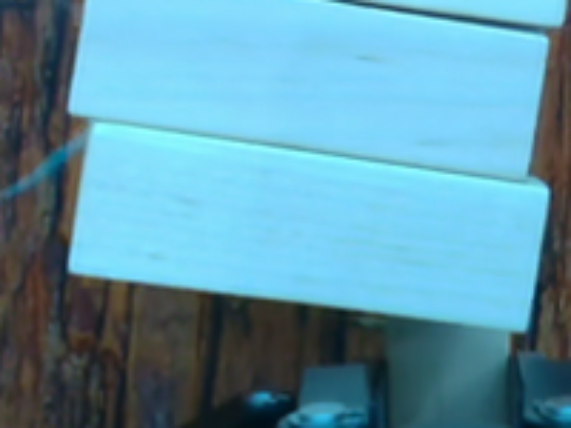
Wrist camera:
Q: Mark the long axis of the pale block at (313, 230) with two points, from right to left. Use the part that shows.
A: (540, 260) and (77, 201)
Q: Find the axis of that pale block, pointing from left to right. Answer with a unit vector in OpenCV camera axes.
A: x=0.99, y=0.14, z=-0.03
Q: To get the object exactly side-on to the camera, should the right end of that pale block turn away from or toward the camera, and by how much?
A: Turn it away from the camera by 1°.
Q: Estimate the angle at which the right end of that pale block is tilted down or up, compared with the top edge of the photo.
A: Down by 7°.
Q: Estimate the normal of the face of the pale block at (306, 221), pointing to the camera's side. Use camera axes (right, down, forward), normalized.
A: x=-0.06, y=0.18, z=-0.98
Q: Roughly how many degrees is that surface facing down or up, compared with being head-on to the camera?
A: Down by 11°.
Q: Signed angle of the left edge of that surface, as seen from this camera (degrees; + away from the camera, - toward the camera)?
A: 2
